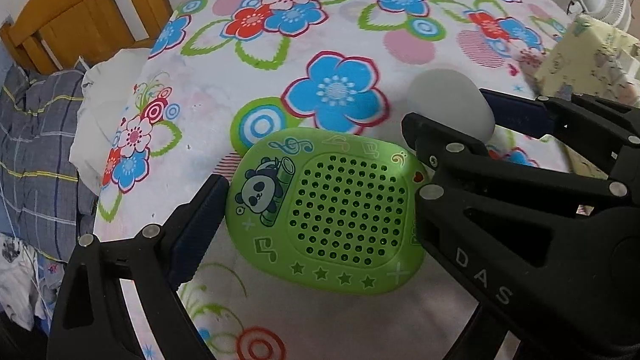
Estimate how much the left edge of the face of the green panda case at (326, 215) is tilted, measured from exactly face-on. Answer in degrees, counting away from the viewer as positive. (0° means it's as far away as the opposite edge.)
0
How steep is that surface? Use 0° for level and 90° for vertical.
2 degrees
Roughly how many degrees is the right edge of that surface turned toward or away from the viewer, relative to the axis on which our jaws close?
1 degree toward the viewer
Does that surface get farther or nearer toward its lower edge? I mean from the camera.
nearer
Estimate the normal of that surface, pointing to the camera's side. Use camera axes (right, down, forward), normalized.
(-0.03, -0.34, -0.94)
